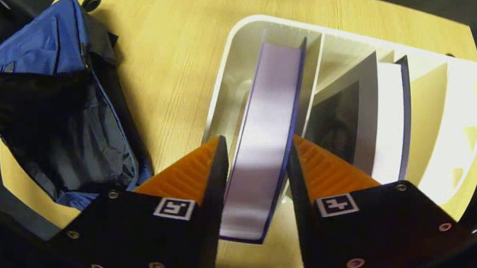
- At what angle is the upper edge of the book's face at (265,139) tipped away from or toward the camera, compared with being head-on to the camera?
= 1 degree away
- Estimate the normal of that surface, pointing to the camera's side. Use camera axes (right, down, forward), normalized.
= x=0.02, y=-0.04, z=-1.00
